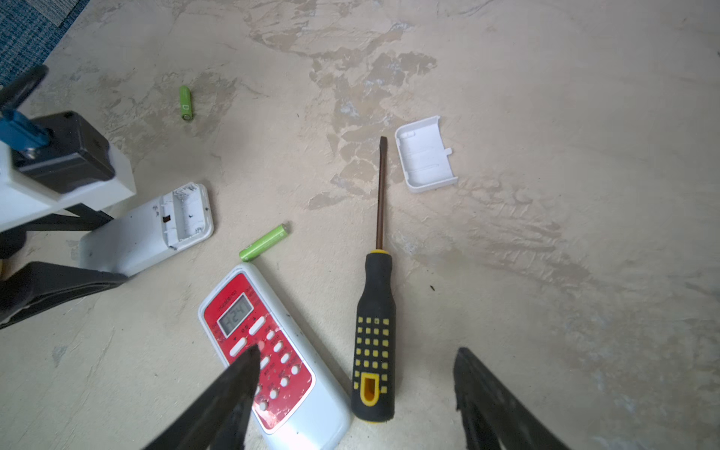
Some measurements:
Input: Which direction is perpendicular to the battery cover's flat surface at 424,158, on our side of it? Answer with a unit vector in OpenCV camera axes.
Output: (-0.14, -0.27, -0.95)
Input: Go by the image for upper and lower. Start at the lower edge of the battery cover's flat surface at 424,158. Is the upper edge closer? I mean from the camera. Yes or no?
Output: No
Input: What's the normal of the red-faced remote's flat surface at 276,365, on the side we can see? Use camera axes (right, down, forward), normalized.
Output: (-0.21, -0.29, -0.93)
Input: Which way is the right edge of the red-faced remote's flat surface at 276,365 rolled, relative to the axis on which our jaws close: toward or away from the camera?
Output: Toward
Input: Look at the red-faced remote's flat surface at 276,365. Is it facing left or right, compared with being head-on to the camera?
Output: Left
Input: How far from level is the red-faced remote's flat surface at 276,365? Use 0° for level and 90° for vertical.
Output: 1°
